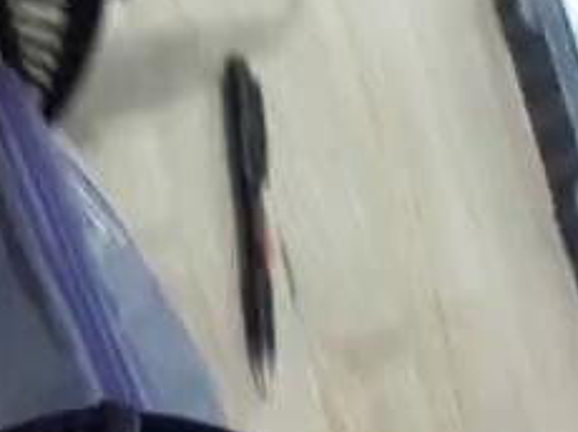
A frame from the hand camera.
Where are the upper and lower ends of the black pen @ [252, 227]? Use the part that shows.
[241, 55] and [263, 393]
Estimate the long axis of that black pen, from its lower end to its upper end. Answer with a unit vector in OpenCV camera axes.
(-0.08, -0.95, 0.31)
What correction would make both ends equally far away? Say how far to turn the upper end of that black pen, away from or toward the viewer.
turn it 18 deg toward the viewer
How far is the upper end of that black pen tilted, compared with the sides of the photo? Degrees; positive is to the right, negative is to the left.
-4
